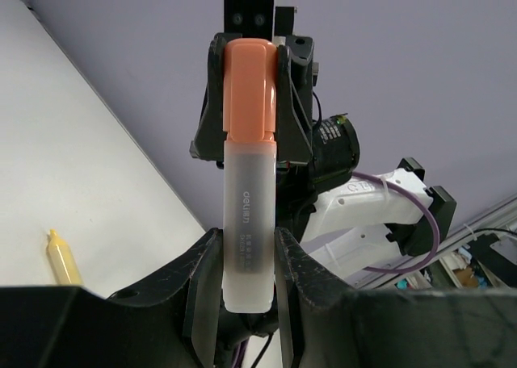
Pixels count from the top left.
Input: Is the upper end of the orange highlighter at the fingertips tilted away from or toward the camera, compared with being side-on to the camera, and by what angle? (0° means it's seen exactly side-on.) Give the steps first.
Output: Ends: upper (251, 38); lower (248, 312)
Axis, lower to upper (right, down, forward): x=0.02, y=-1.00, z=-0.08
Result: Toward by 4°.
